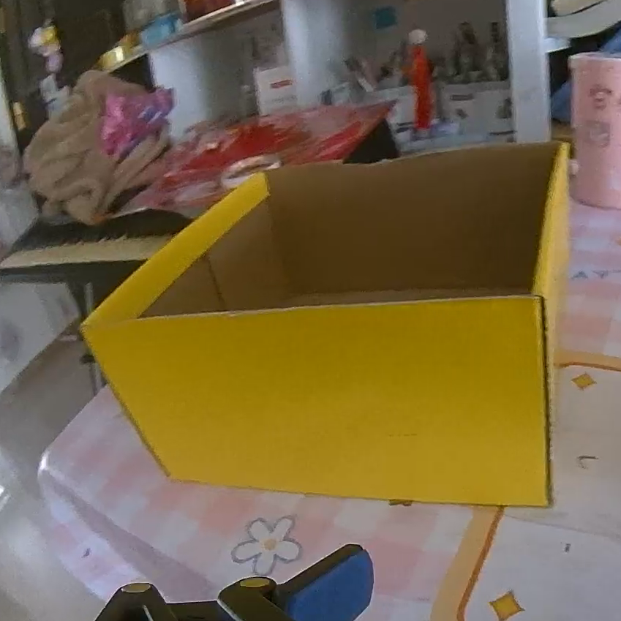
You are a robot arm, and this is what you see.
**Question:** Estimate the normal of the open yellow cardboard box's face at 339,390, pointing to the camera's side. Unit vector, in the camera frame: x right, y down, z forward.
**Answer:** [-0.37, 0.55, -0.74]

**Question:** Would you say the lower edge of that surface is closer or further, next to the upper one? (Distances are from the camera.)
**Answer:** further

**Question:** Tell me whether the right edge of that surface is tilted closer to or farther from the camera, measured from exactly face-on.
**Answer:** closer

